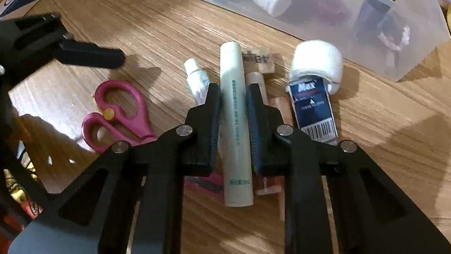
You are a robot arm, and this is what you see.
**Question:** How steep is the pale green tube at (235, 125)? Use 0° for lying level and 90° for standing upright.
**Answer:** 1 degree

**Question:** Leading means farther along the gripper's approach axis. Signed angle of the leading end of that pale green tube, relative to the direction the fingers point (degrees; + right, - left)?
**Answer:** -4

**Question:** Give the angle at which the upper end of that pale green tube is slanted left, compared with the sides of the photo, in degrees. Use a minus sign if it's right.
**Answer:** 4

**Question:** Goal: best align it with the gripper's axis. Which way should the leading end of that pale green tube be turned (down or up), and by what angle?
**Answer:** turn it 35 degrees down

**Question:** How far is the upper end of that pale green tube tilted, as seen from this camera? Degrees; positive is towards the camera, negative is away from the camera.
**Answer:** -19

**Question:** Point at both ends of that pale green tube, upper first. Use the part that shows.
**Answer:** (229, 41) and (240, 206)

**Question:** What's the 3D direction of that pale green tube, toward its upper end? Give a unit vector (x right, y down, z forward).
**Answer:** x=-0.04, y=-0.96, z=0.27

